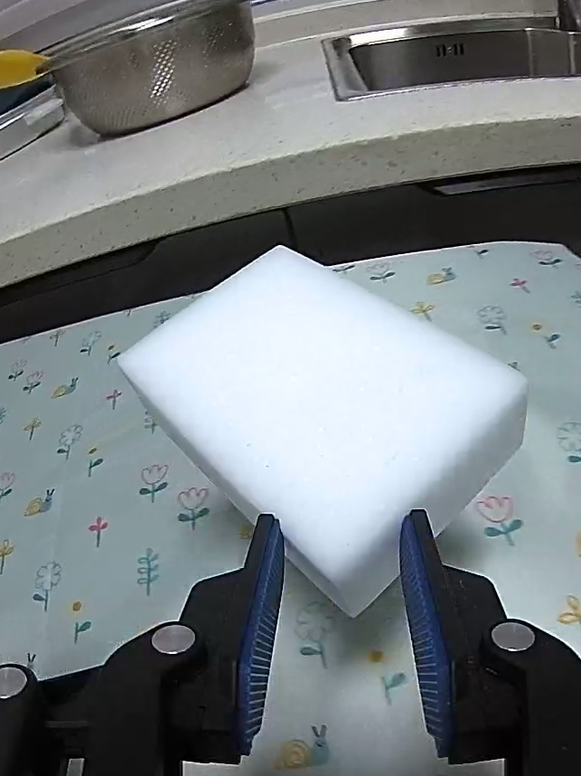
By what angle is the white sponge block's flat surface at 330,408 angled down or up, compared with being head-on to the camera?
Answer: Up by 38 deg
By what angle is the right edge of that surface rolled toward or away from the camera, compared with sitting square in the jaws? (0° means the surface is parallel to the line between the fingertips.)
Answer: Toward by 9 deg
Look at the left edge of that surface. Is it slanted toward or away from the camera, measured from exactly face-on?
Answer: Away
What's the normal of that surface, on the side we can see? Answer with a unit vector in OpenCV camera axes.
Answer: [-0.22, -0.63, -0.75]
